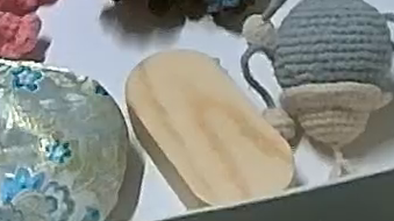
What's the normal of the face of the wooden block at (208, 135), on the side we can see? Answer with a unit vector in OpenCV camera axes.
(-0.09, -0.63, -0.77)

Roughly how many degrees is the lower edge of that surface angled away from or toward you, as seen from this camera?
38° toward

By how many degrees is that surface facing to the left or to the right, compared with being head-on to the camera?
6° left

